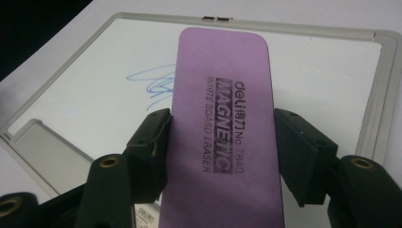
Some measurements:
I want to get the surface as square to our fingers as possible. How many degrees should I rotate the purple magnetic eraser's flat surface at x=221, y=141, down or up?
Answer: turn it 39° down
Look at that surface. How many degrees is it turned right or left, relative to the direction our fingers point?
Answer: 1° right
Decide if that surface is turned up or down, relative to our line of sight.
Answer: up
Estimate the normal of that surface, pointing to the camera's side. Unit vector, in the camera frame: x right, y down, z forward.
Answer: (0.02, -0.36, -0.93)
